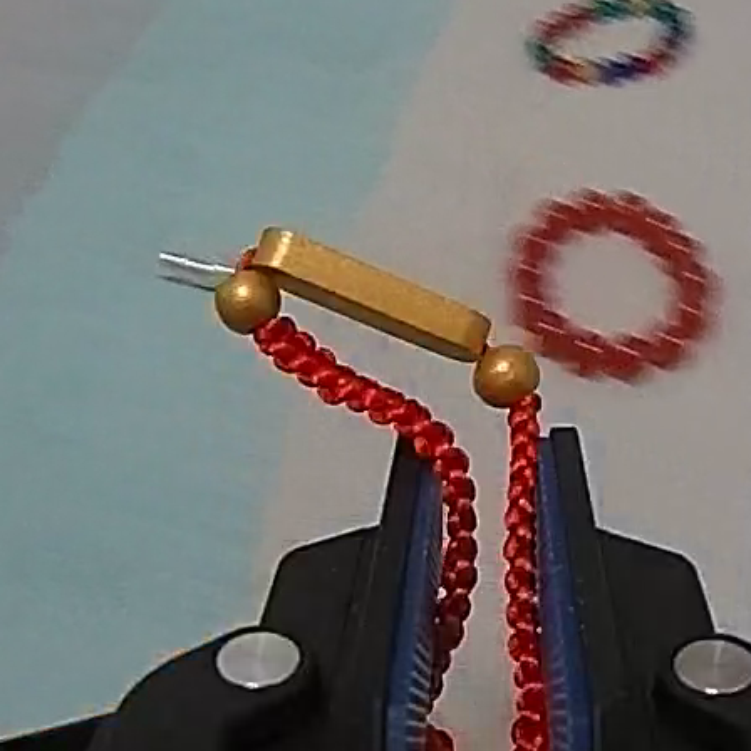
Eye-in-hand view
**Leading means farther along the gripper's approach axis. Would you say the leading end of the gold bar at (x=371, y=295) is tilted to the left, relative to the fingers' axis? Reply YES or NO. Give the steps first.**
Ends: right (x=490, y=338); left (x=254, y=250)
Axis, left to right (right, down, forward): [0.90, 0.30, 0.33]
Fingers: [0.11, -0.41, 0.91]
Result: NO

